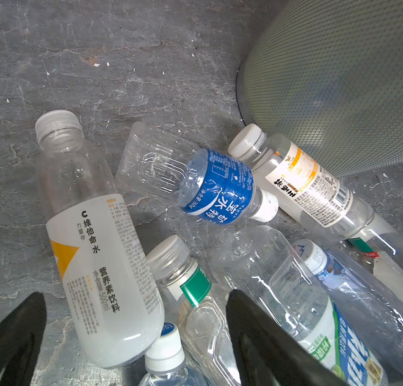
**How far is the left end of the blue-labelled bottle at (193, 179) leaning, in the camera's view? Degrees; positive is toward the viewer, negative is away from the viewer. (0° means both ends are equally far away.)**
22

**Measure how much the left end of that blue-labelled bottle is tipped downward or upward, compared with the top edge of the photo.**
22° upward

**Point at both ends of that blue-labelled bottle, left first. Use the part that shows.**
(123, 150) and (276, 212)

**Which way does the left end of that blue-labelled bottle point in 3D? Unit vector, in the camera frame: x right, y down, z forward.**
(-0.87, -0.33, -0.37)

